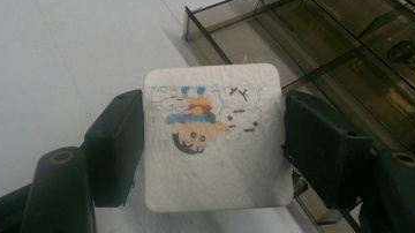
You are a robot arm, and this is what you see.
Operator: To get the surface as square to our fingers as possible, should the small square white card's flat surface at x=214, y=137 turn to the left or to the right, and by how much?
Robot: turn it to the right by 3°
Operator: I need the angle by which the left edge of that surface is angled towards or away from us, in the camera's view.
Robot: towards us by 2°
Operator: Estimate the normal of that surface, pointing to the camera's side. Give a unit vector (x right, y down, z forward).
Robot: [0.01, -0.08, -1.00]
